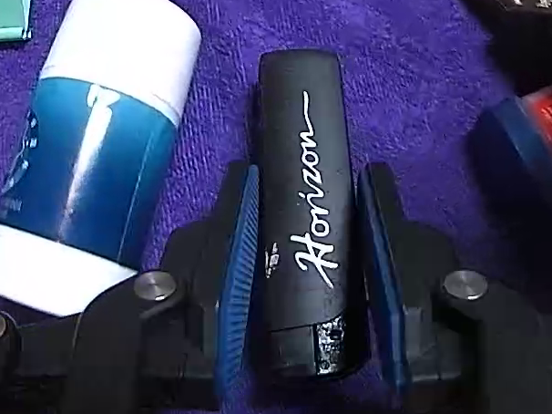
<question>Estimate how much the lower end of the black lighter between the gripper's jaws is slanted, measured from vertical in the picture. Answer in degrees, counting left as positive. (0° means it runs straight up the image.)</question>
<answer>-2</answer>
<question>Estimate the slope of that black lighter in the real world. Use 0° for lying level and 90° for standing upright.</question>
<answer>4°</answer>
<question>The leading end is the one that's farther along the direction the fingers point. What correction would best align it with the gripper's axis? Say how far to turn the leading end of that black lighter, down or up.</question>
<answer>turn it 40° down</answer>
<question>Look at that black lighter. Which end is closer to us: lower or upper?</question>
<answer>lower</answer>
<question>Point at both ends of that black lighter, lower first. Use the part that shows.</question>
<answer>(312, 382) and (298, 49)</answer>
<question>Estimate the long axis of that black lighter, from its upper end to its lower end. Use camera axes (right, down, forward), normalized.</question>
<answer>[0.02, 0.96, -0.29]</answer>
